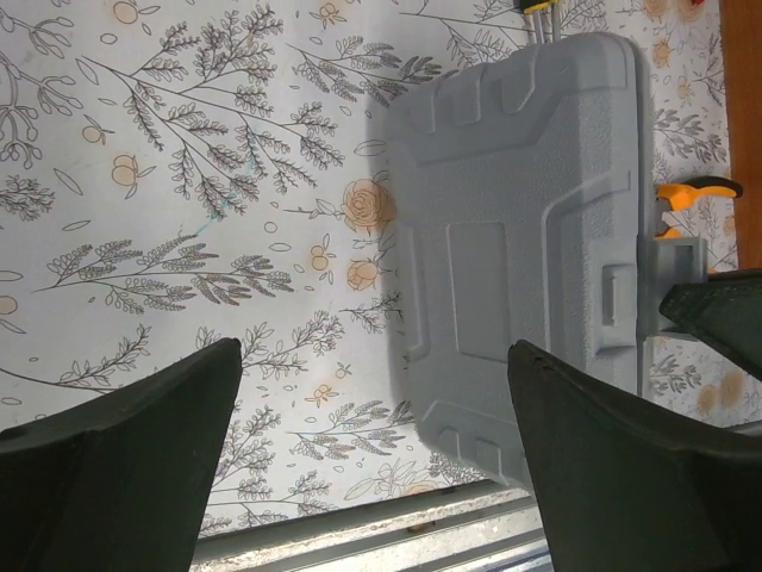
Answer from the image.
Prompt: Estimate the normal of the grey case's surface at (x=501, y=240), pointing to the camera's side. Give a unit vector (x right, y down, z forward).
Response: (-0.77, 0.15, -0.62)

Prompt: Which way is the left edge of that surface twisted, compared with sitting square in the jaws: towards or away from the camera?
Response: away from the camera

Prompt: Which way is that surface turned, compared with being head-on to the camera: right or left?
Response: left

